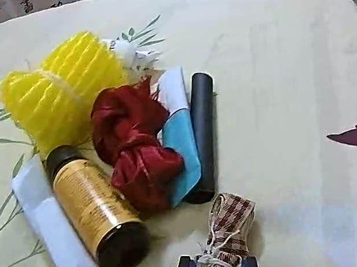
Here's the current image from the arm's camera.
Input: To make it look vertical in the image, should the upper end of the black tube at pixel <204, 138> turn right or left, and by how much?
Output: turn it right by 4 deg
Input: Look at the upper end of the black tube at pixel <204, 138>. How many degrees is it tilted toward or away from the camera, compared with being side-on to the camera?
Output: away by 49 deg
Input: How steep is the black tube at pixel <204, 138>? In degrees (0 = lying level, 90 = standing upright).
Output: 1 deg
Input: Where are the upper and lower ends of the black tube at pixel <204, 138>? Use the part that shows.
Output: <199, 73> and <209, 203>
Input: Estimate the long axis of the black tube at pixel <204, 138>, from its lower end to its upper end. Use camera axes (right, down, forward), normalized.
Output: x=0.00, y=-0.67, z=0.74
